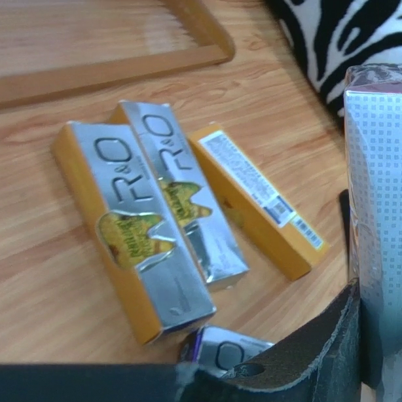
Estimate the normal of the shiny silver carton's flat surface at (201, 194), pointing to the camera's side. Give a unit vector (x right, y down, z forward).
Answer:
(0.45, -0.50, -0.74)
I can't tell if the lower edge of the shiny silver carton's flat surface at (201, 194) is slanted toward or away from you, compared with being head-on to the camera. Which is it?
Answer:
toward
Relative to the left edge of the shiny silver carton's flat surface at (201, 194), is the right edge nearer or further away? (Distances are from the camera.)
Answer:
further away
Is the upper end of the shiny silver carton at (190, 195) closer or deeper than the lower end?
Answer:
deeper
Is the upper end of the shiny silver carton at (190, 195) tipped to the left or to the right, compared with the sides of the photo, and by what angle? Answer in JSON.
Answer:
{"direction": "left", "degrees": 26}
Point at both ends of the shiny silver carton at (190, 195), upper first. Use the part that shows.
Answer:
(141, 95) and (234, 284)
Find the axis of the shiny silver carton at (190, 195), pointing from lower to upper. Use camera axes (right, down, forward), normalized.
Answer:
(-0.37, -0.86, 0.35)
